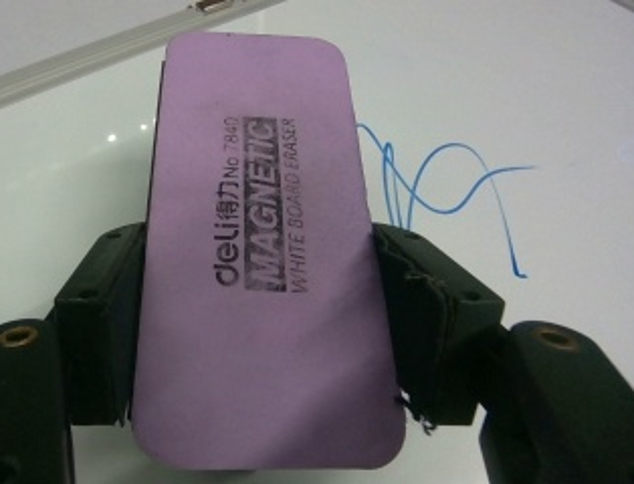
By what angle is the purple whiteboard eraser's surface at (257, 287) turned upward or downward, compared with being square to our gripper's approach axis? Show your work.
Normal (right, down, forward): [0.25, -0.42, -0.87]
Fingers: [-0.21, -0.30, 0.93]
Result: 42 degrees upward
